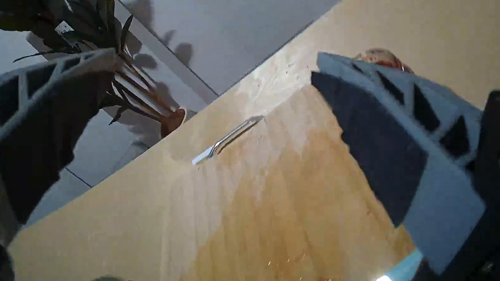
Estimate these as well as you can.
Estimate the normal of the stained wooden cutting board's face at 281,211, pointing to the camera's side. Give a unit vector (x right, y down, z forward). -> x=-0.62, y=-0.50, z=-0.61
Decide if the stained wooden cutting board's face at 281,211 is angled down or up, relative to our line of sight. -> Up.
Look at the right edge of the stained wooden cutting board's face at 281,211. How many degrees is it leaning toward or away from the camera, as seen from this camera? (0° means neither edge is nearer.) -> Toward by 37°.
